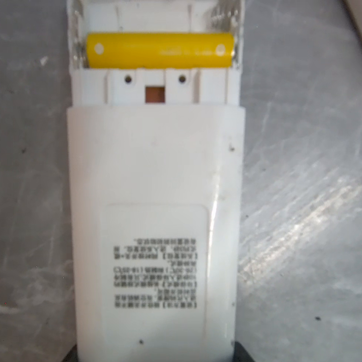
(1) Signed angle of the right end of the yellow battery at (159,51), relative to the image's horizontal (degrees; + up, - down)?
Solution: 1
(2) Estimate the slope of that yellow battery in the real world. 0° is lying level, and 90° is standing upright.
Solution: 0 degrees
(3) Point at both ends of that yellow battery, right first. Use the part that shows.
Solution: (233,50) and (86,52)
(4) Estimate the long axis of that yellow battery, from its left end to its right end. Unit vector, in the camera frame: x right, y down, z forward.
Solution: [1.00, 0.01, 0.06]
